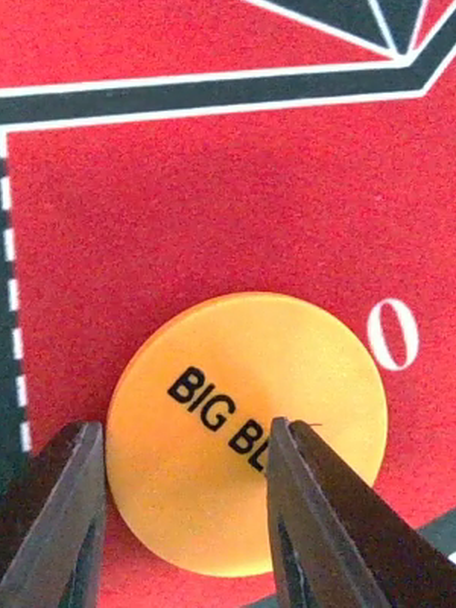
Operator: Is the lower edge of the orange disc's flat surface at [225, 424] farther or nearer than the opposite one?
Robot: farther
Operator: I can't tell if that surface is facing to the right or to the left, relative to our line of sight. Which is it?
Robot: to the right
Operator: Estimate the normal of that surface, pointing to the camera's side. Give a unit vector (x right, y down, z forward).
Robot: (0.26, 0.20, -0.94)
